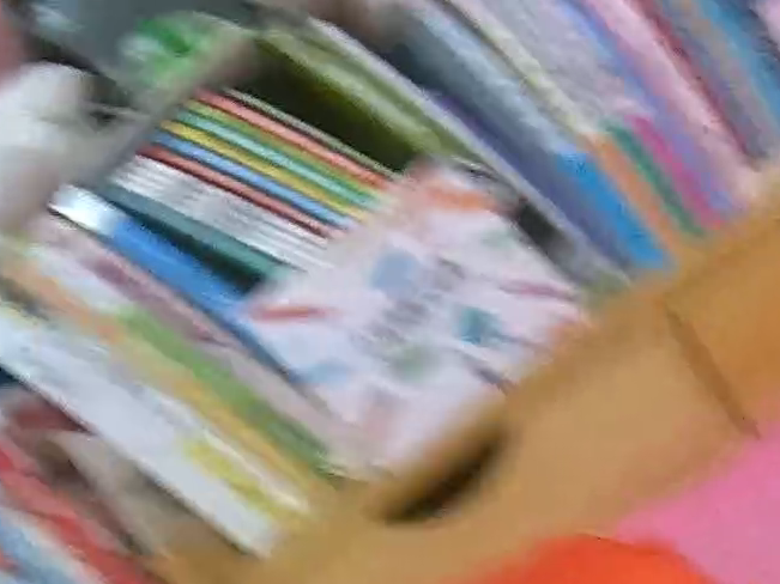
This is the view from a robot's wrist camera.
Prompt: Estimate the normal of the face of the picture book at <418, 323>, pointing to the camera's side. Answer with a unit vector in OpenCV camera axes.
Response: x=0.05, y=-0.08, z=-1.00

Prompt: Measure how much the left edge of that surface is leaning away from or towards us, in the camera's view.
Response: Towards by 5 deg.

